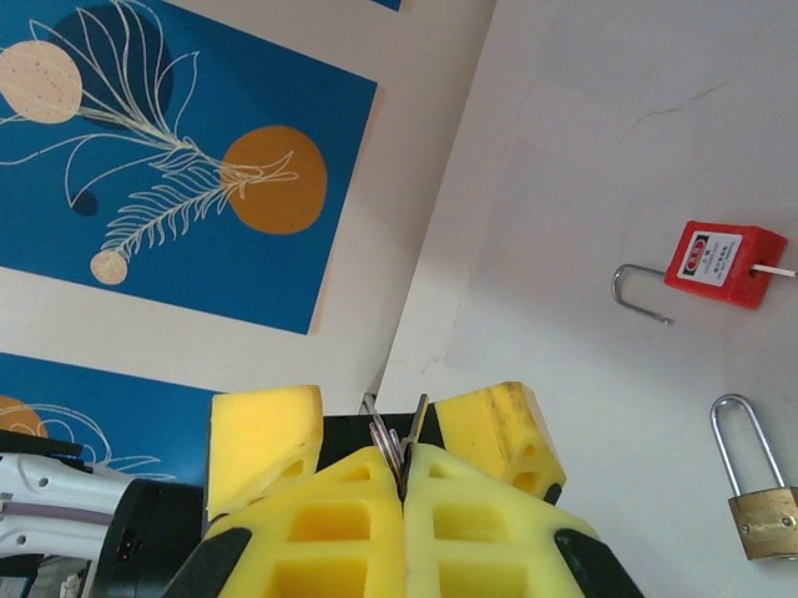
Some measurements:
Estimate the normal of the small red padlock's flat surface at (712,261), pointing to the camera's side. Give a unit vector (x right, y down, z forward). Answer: x=-0.93, y=-0.24, z=-0.28
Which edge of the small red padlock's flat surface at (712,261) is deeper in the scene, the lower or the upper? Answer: Upper
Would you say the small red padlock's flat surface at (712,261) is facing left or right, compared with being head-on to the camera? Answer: Left
